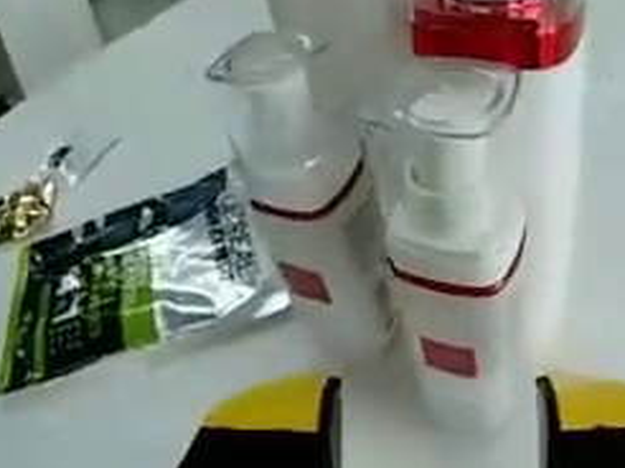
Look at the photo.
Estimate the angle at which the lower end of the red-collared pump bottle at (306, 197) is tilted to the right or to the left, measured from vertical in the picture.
21° right
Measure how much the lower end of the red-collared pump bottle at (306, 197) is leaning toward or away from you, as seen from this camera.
31° away
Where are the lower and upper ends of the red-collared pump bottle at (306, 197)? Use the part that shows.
(371, 356) and (251, 34)
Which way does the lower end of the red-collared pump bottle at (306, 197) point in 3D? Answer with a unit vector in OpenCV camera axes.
[0.31, 0.79, 0.53]
